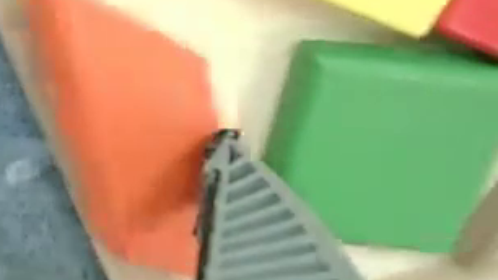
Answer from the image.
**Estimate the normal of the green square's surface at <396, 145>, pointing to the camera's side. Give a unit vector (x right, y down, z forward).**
x=0.27, y=0.49, z=-0.83

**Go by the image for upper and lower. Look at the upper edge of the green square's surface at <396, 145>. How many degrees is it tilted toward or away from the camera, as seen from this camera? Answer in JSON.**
{"direction": "toward", "degrees": 32}

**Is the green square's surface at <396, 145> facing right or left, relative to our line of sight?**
Right.

